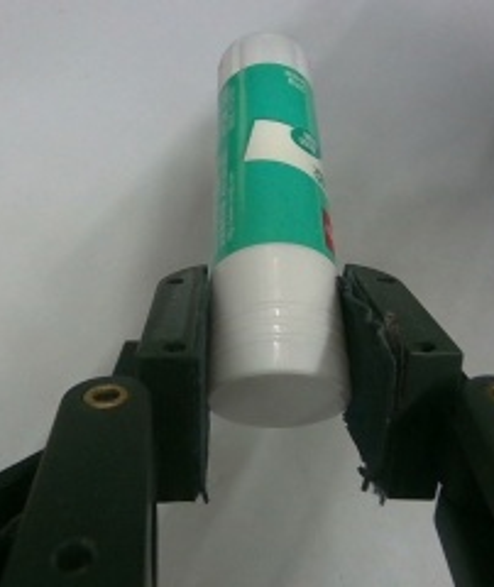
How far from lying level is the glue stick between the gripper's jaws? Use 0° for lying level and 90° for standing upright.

5°.

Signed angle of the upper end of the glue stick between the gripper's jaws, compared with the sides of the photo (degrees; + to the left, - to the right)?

1

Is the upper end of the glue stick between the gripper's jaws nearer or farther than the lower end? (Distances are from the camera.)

Farther.

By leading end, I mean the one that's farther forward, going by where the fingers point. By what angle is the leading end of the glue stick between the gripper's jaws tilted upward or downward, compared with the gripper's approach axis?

41° up.

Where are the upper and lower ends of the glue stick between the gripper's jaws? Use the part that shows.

(x=267, y=34) and (x=276, y=426)

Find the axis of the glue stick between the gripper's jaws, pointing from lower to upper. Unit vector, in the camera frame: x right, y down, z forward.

(0.01, -0.85, 0.53)

